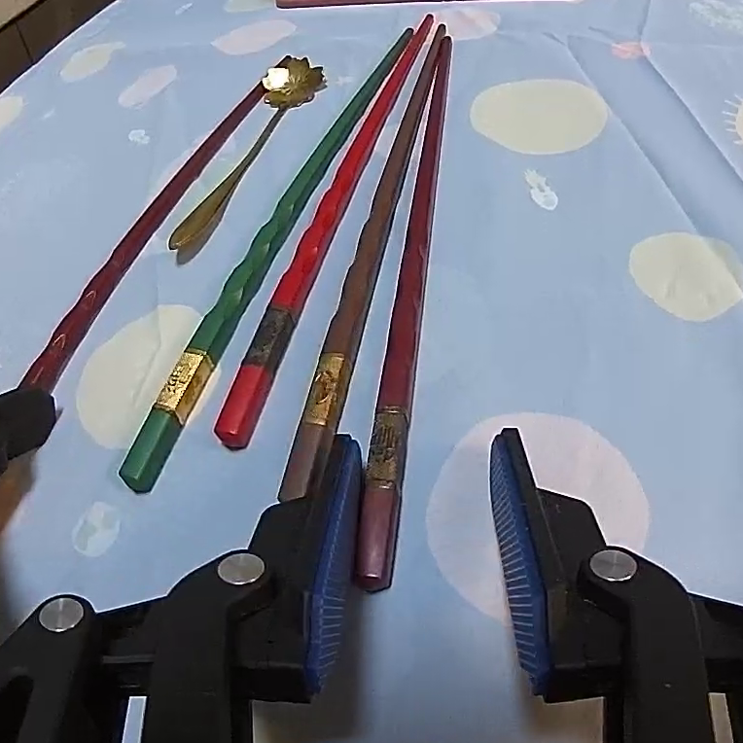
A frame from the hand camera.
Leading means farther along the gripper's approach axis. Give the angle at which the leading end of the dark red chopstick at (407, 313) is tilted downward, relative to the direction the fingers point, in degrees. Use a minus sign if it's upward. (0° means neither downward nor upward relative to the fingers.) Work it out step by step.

Ends: upper (448, 37); lower (369, 590)
Axis, lower to upper (right, down, forward): (0.14, -0.81, 0.57)
Fingers: (0.09, -0.36, 0.93)
Result: -34

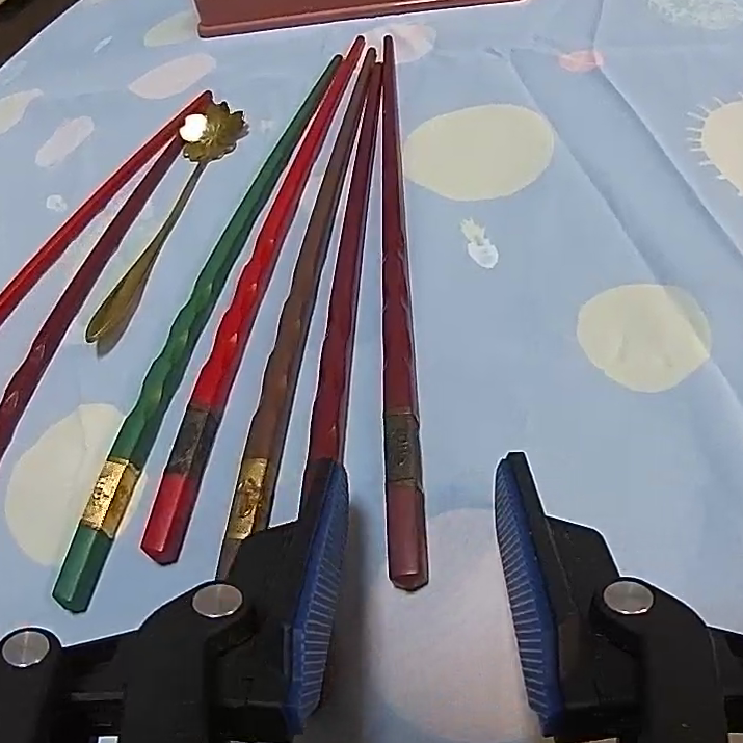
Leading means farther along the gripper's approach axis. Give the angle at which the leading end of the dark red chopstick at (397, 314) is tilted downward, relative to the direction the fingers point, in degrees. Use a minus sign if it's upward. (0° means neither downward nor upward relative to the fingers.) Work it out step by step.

Ends: upper (387, 38); lower (410, 591)
Axis, lower to upper (right, down, forward): (-0.01, -0.80, 0.60)
Fingers: (0.08, -0.33, 0.94)
Result: -34

